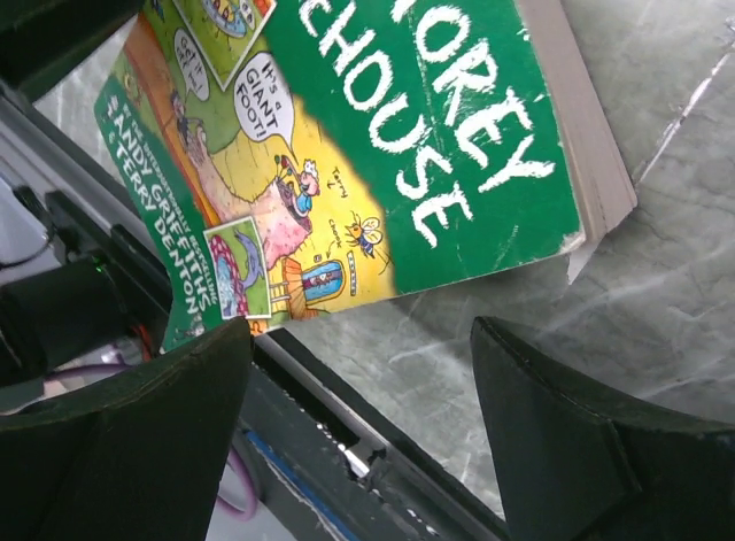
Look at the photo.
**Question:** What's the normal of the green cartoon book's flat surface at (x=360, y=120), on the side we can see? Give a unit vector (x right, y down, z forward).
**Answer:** x=-0.64, y=0.29, z=-0.71

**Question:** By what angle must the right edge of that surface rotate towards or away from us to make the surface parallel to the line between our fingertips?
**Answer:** Turn it away from us by 38°

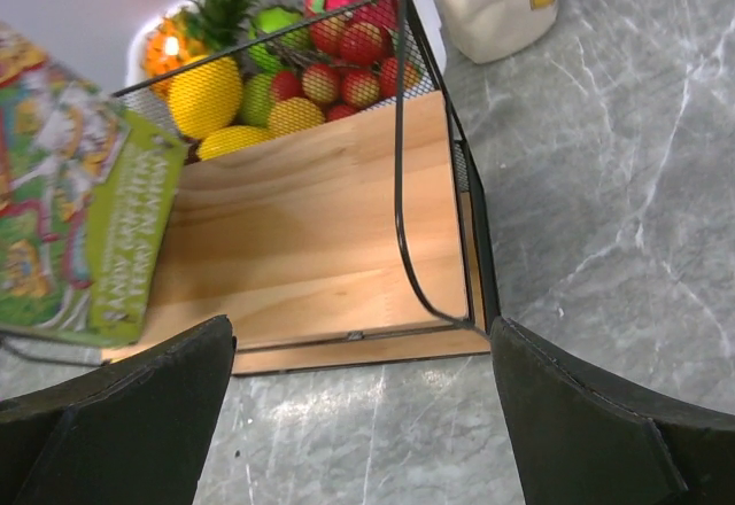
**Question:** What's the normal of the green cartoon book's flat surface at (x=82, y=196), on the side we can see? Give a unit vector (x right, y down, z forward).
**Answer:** x=0.82, y=0.26, z=-0.51

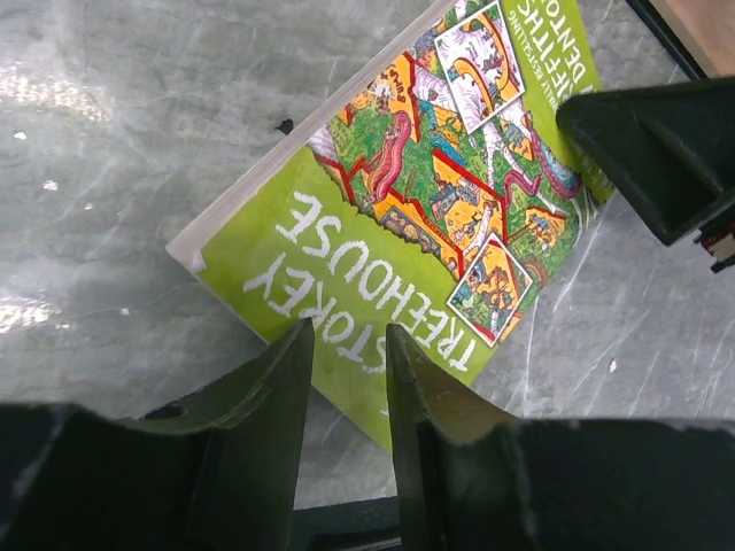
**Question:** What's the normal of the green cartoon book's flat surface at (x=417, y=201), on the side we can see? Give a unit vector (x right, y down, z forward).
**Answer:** x=0.53, y=0.17, z=-0.83

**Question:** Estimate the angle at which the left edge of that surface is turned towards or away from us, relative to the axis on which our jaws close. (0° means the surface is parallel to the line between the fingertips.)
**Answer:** Towards by 32°

